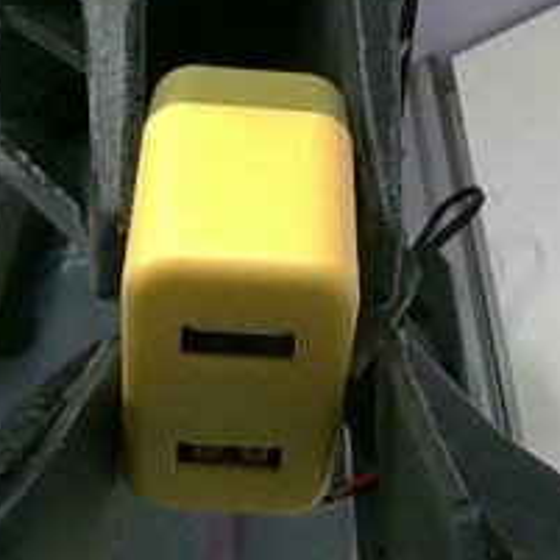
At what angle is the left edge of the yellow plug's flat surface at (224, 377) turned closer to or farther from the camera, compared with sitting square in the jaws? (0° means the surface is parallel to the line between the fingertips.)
Closer to the camera by 1°.
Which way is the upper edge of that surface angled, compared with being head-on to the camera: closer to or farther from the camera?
Closer to the camera.
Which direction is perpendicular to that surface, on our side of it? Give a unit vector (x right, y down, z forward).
(-0.01, 0.59, -0.80)
